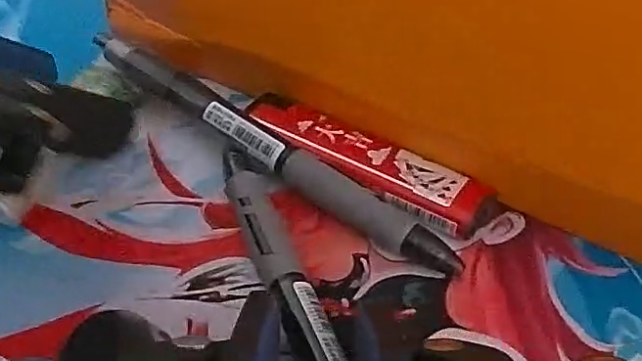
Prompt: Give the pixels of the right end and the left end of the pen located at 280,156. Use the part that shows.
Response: 460,272 and 101,39

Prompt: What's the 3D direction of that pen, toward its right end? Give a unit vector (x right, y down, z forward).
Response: [0.74, 0.48, -0.47]

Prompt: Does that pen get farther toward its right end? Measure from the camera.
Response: No.

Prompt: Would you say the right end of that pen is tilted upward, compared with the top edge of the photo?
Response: No.

